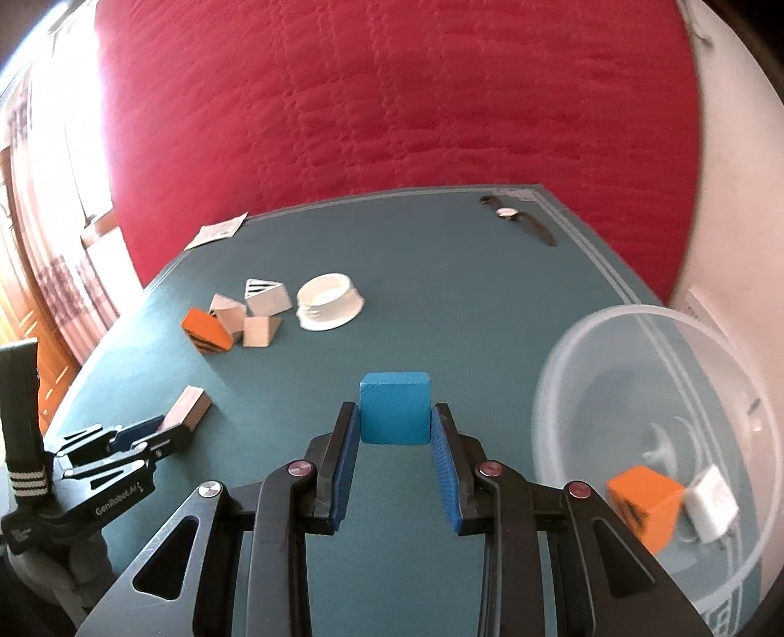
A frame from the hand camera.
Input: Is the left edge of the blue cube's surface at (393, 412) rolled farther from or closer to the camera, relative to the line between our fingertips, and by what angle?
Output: farther from the camera by 7 deg
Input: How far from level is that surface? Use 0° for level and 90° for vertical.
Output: 48 deg
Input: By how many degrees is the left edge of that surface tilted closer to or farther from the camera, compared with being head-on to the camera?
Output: farther from the camera by 7 deg
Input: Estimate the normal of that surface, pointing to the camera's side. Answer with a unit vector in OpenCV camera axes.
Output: (-0.12, -0.02, -0.99)
